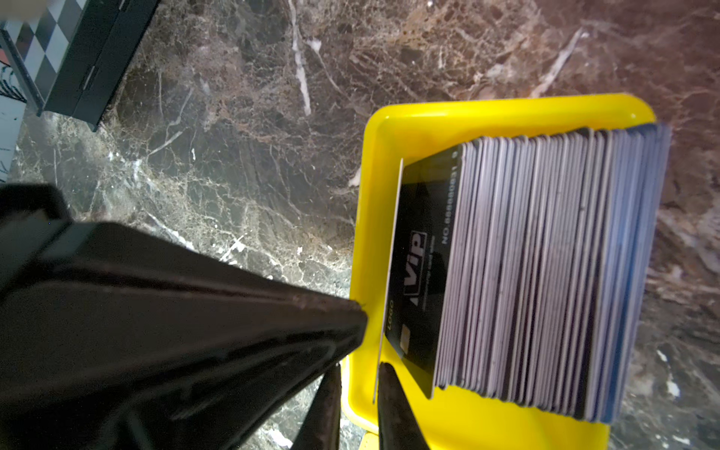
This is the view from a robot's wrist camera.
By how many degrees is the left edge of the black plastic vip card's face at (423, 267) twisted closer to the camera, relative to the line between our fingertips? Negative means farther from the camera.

-71

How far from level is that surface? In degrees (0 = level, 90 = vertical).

50 degrees.

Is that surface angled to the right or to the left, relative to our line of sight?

To the left.

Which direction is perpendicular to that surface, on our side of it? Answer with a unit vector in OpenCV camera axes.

[-0.94, -0.10, -0.33]

